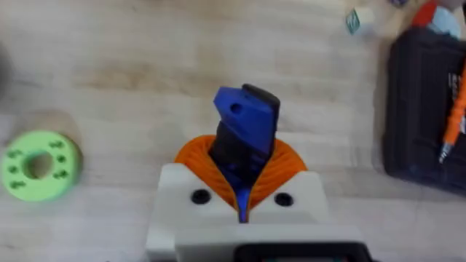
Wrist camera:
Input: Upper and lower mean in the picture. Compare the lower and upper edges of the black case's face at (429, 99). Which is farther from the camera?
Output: upper
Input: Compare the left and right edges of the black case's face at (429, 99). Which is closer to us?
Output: left
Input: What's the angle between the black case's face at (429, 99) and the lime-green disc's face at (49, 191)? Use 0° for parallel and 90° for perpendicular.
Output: 2 degrees
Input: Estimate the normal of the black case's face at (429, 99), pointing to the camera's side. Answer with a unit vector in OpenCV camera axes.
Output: [0.08, -0.25, -0.96]
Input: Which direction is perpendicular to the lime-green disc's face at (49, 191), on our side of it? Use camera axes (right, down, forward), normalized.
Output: [0.11, -0.23, -0.97]
